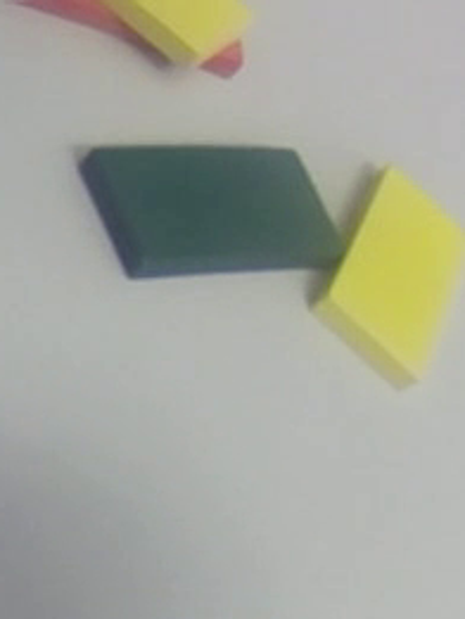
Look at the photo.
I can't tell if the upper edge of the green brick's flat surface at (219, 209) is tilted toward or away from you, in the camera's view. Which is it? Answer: away
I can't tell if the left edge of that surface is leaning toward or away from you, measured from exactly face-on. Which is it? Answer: toward
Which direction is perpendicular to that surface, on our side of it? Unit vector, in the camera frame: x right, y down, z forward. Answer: (0.51, -0.44, -0.74)
